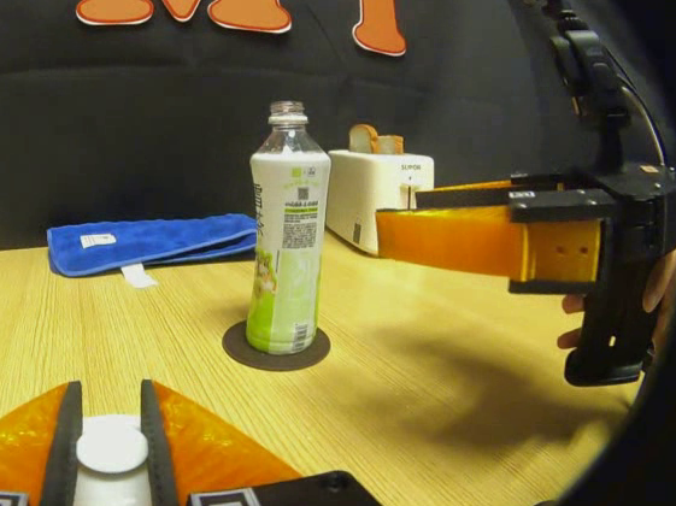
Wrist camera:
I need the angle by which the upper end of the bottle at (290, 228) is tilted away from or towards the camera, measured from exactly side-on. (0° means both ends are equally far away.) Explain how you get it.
Ends: upper (286, 101); lower (277, 354)
Axis, lower to upper (right, down, forward): x=0.08, y=-0.95, z=-0.31
Result: towards the camera by 16 degrees
